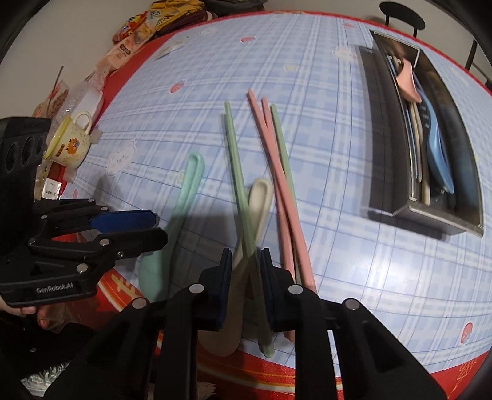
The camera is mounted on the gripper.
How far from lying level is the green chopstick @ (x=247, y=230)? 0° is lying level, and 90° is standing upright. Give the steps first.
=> Ends: upper (x=225, y=101); lower (x=269, y=357)
Axis, lower to upper (right, down, forward): [-0.16, -0.91, 0.38]
Up: [-0.26, -0.31, -0.91]
Result: 1 degree
